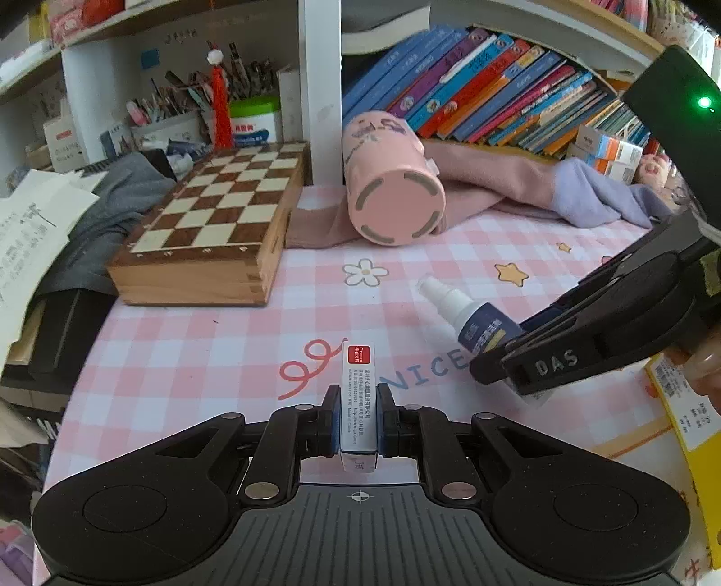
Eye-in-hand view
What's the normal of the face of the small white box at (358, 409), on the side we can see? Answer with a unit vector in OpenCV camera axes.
[-0.01, -0.83, -0.56]

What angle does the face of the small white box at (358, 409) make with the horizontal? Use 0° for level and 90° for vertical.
10 degrees

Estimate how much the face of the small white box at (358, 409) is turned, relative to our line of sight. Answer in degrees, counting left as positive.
1

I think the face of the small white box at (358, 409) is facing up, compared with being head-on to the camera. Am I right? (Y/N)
Y

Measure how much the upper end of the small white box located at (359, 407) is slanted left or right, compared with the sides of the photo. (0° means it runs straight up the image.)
0 degrees

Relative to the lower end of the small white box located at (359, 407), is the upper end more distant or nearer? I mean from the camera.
More distant

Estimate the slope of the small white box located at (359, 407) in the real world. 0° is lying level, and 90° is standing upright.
9 degrees

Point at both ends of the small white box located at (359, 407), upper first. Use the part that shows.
(359, 341) and (359, 472)

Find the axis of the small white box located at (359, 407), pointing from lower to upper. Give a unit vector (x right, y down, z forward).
[0.00, -0.56, 0.83]

